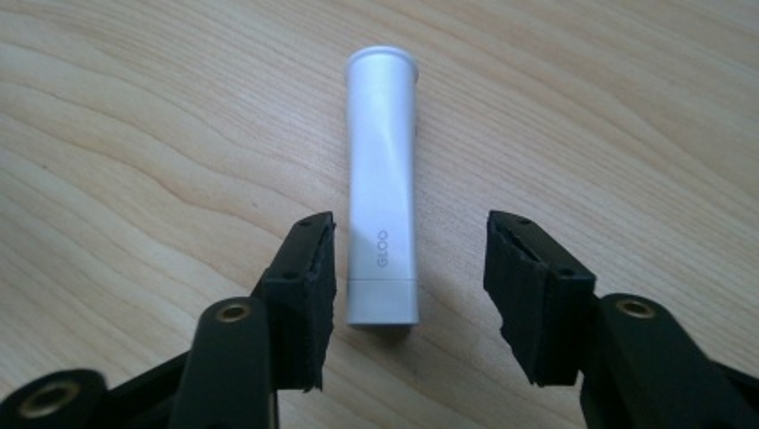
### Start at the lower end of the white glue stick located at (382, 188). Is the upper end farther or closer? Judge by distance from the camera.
Farther

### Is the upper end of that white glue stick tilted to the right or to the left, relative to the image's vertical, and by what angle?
1° left

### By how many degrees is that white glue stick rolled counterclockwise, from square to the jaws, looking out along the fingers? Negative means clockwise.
1

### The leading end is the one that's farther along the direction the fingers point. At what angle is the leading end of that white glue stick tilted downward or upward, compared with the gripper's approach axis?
53° up

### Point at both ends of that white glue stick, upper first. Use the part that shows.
(381, 45) and (384, 326)

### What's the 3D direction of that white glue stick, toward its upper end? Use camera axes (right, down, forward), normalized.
[-0.01, -0.94, 0.33]

